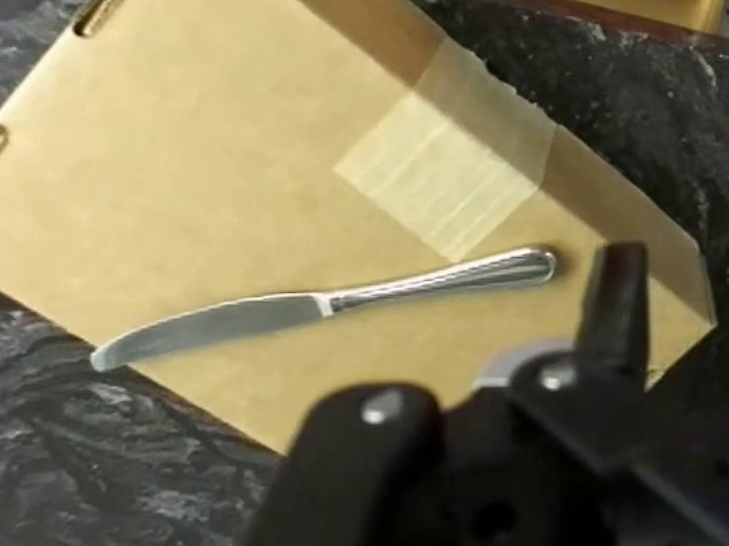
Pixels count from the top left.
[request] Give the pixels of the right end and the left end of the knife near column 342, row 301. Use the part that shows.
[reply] column 557, row 260 and column 88, row 349
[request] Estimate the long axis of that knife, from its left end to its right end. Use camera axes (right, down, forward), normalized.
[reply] [0.92, -0.17, -0.35]
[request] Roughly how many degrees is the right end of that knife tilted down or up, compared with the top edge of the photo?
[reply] 11 degrees up
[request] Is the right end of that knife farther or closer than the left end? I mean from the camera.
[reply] closer
